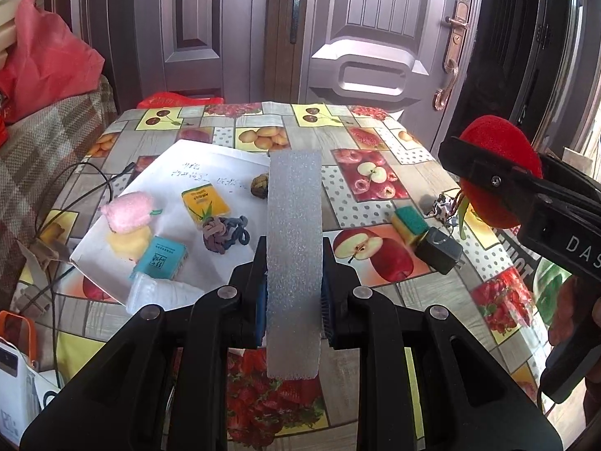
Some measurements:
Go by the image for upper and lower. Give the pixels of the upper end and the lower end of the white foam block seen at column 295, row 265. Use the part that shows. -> column 294, row 150 and column 295, row 379
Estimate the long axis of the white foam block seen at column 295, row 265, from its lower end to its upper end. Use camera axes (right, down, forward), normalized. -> x=-0.01, y=-1.00, z=0.00
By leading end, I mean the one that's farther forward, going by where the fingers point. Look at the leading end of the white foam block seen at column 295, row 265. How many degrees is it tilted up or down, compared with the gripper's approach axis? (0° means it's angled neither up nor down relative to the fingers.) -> Up by 65 degrees
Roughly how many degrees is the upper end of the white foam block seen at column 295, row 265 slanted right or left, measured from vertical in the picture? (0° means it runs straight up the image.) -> 0 degrees
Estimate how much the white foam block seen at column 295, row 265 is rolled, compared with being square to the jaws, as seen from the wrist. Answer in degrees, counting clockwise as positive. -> -1
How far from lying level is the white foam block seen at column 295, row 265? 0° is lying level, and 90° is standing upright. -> 40 degrees
